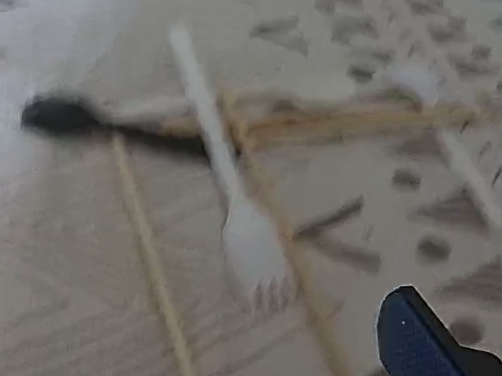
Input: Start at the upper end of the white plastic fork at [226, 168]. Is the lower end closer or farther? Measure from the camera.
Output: Closer.
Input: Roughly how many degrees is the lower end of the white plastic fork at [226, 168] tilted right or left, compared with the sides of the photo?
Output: Right by 19°.
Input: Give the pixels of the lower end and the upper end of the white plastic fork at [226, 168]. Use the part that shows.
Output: [274, 311] and [175, 25]
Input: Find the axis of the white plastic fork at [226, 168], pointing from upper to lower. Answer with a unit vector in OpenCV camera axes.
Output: [0.29, 0.78, -0.55]
